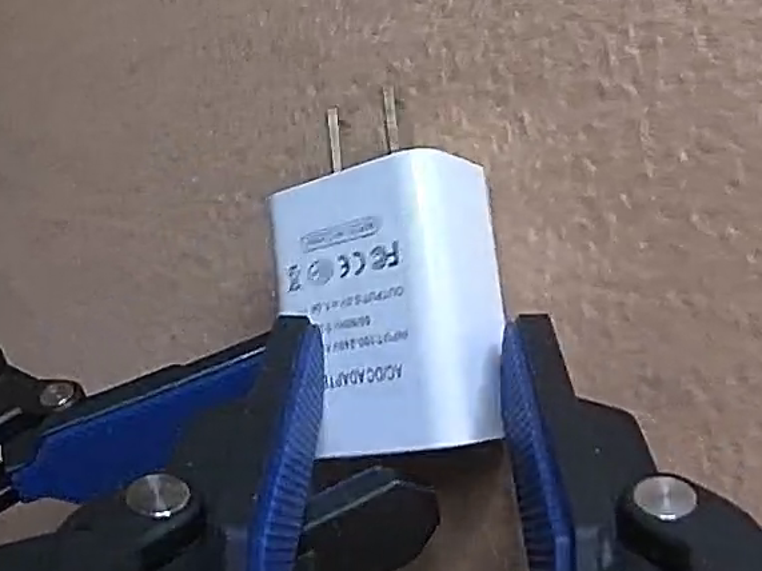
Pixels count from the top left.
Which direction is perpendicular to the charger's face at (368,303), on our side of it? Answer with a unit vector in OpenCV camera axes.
[-0.58, 0.00, -0.81]
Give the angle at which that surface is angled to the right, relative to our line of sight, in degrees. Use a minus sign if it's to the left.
-36
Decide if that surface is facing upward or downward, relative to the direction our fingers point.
Up.
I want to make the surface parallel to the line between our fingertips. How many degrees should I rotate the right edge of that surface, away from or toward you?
Turn it 34 degrees away from me.
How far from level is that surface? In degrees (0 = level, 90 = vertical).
1 degree.
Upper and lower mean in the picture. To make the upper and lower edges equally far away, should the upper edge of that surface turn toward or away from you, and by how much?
Turn it 1 degree away from me.
